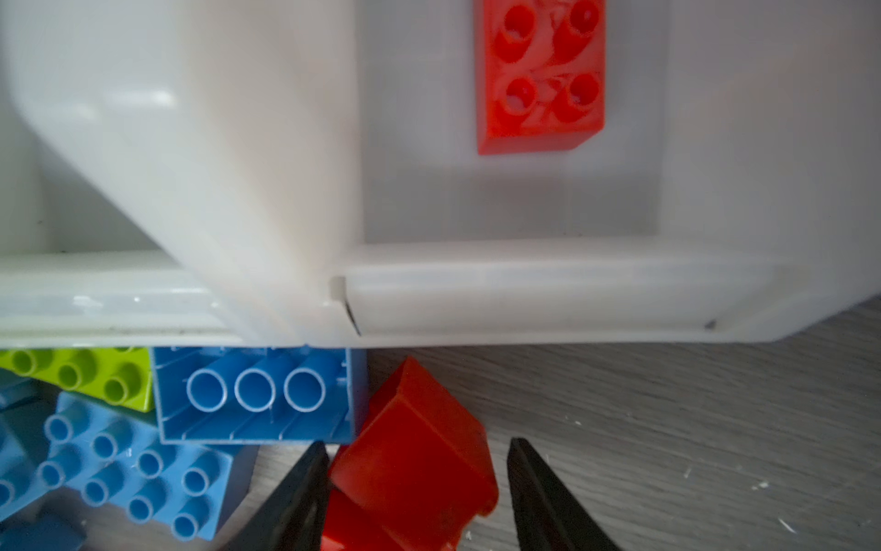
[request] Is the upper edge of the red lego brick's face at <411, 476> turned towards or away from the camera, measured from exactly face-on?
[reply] Towards the camera
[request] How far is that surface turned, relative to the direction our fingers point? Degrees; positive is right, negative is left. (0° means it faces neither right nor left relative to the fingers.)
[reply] -4
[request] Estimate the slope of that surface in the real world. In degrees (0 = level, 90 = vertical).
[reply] 3°
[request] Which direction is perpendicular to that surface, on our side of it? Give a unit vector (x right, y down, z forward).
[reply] (0.00, 0.08, -1.00)
